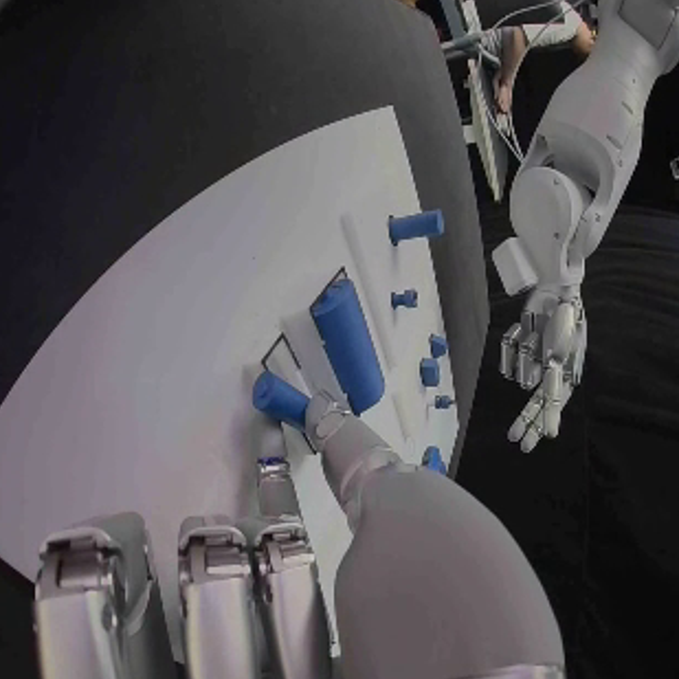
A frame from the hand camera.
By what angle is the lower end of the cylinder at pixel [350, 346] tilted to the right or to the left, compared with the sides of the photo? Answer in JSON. {"direction": "right", "degrees": 20}
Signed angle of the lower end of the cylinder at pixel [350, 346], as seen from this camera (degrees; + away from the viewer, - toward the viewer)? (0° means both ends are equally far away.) 27
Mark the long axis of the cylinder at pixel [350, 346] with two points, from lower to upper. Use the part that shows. [371, 407] and [327, 286]
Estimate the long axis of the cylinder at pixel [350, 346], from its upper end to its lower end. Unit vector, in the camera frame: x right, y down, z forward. x=0.39, y=0.83, z=0.41
